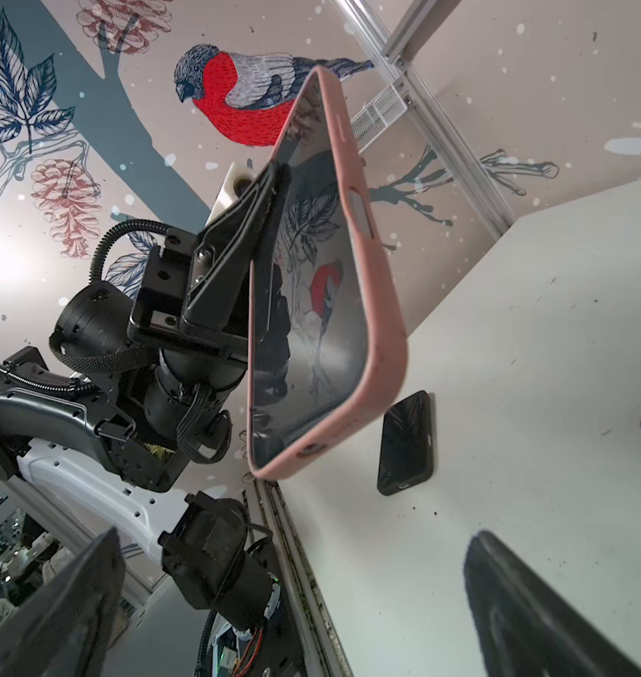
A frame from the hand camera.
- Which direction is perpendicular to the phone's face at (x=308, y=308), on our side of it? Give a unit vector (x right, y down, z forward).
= x=-0.86, y=-0.23, z=-0.46
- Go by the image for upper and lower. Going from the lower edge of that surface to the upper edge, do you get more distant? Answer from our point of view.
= yes
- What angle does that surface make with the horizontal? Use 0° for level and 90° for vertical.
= 34 deg
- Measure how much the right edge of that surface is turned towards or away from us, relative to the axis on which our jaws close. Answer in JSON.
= {"direction": "towards", "degrees": 63}
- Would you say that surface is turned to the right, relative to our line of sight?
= no
